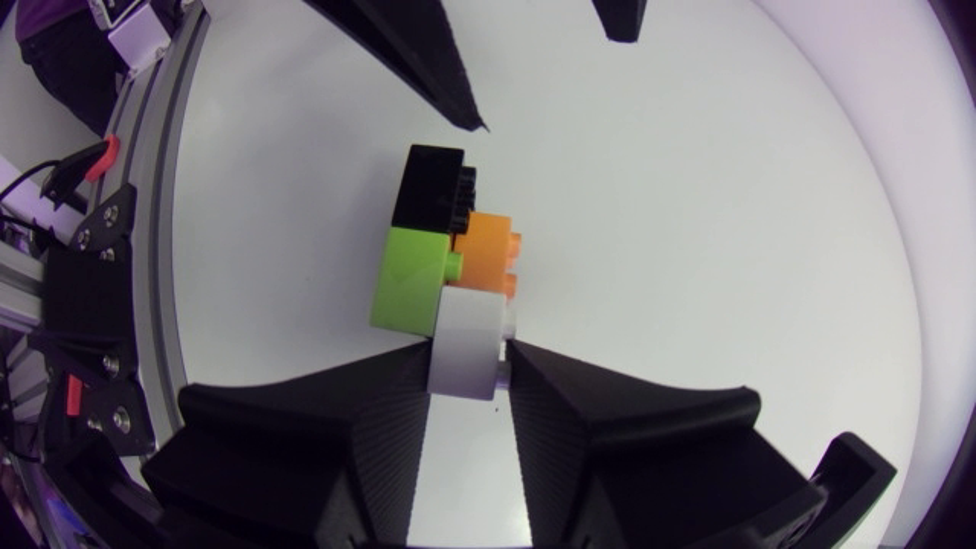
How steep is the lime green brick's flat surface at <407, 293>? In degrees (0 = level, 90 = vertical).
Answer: 11 degrees
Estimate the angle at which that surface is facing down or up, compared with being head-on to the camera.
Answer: Up by 1 degree
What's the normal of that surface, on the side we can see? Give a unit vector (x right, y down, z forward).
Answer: [0.10, -0.07, -0.99]
